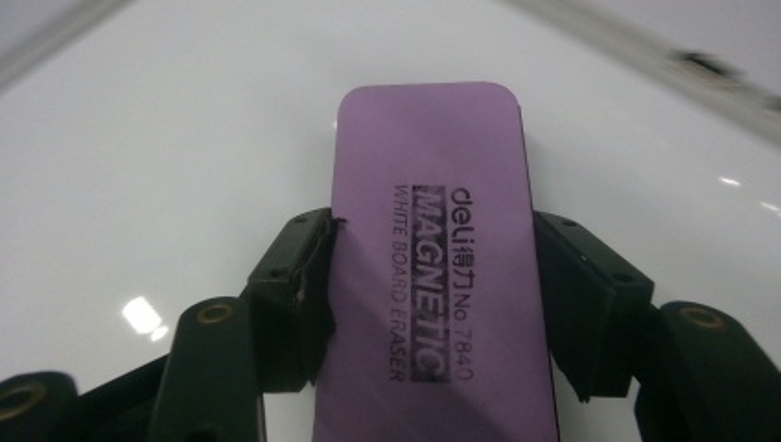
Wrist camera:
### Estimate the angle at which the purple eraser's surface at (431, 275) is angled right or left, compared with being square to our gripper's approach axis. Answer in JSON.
{"direction": "left", "degrees": 7}

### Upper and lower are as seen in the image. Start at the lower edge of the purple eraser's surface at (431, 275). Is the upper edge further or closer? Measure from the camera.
Further

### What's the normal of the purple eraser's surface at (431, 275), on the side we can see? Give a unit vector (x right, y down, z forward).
[-0.09, -0.32, -0.94]

